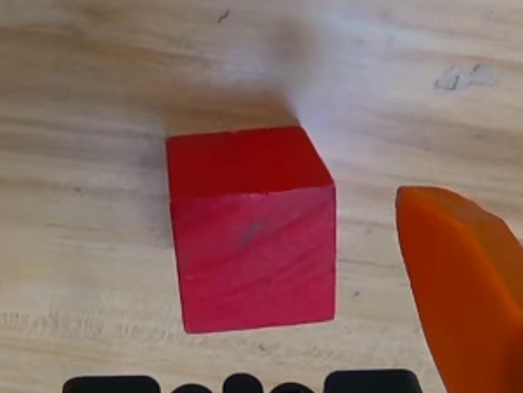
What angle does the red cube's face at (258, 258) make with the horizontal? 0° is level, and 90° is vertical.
2 degrees

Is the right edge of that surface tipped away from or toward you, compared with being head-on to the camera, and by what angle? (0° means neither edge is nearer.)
10 degrees away

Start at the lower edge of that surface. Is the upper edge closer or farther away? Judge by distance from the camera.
closer

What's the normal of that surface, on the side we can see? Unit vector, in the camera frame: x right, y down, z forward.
x=0.16, y=0.41, z=-0.90

